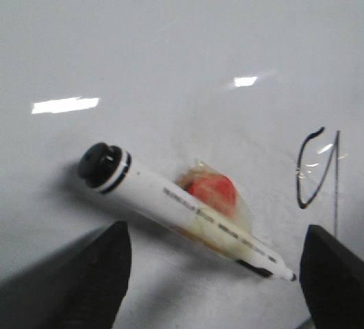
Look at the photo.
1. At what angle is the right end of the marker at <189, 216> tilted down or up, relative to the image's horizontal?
30 deg down.
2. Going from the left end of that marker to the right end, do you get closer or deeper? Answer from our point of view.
Deeper.
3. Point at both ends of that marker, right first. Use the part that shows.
<295, 279> and <83, 155>
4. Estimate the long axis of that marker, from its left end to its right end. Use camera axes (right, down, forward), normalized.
[0.65, 0.47, 0.60]
